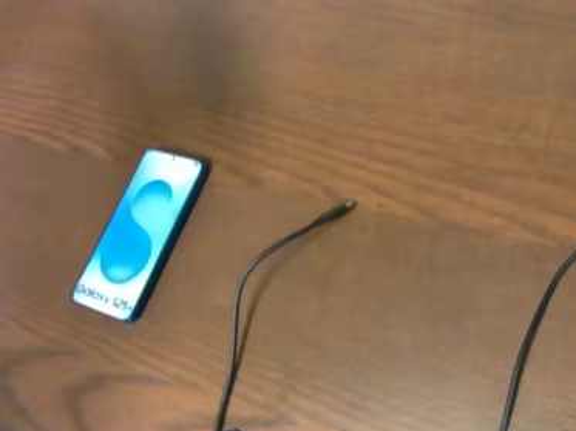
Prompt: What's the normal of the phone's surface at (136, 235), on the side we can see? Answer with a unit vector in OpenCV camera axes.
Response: [-0.54, -0.36, -0.76]

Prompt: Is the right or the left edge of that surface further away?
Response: Left

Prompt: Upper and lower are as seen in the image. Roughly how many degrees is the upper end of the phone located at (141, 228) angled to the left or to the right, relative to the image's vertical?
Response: 28 degrees right

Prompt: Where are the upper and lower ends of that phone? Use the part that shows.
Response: (184, 149) and (97, 312)

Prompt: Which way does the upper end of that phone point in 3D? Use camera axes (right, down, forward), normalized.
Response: [0.42, -0.90, 0.13]

